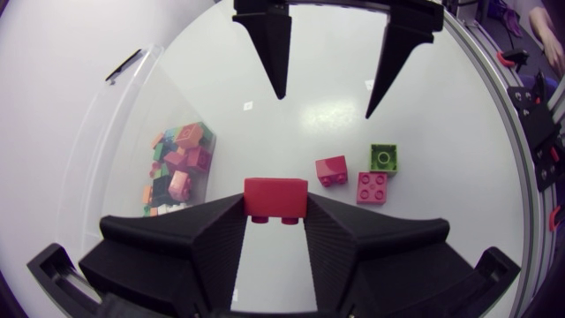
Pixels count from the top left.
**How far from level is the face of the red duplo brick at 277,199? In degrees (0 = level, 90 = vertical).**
27°

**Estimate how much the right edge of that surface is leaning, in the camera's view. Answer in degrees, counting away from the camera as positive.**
-1

